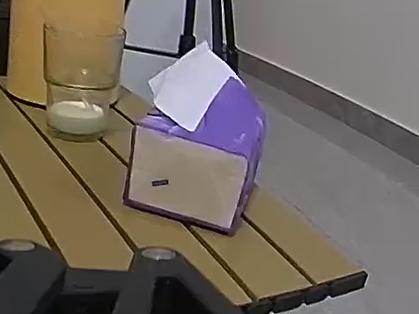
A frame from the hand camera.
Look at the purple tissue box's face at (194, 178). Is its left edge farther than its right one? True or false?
true
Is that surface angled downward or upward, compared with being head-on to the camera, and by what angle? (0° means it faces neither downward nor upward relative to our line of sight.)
downward by 20 degrees
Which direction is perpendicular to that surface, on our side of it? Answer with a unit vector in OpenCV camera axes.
(-0.17, 0.32, -0.93)
